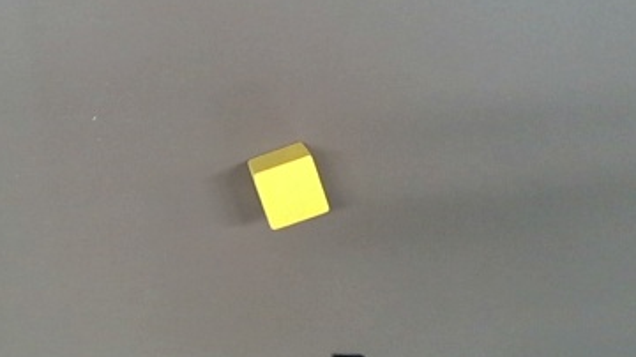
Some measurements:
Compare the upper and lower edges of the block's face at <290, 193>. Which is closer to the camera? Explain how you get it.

Normal (right, down, forward): (0.18, 0.21, -0.96)
Result: upper

